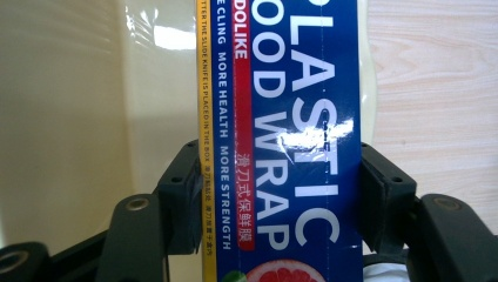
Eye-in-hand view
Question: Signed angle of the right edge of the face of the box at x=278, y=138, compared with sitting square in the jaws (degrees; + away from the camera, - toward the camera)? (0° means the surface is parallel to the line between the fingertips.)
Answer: 3

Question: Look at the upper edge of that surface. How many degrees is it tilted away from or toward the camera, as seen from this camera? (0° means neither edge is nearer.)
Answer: 1° away.

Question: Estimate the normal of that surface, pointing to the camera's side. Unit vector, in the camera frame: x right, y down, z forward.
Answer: x=0.04, y=0.00, z=-1.00

